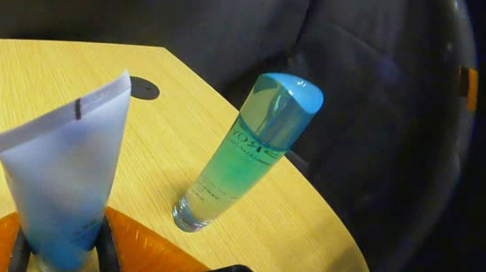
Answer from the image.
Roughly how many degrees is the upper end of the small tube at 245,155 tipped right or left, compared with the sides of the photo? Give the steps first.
Ends: upper 299,76; lower 178,226
Result: Right by 39 degrees
